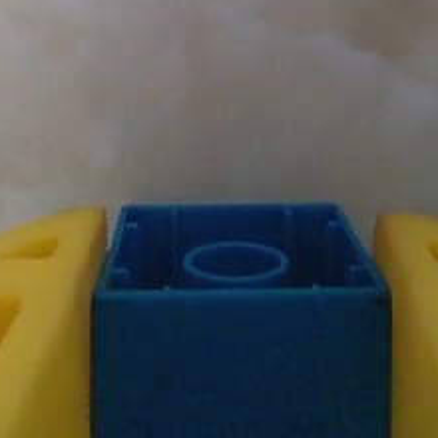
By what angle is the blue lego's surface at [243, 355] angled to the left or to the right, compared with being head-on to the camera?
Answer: 3 degrees right
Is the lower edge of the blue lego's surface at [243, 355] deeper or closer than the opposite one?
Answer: deeper
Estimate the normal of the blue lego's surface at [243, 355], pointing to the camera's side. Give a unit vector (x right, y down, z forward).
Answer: (0.02, 0.26, -0.96)
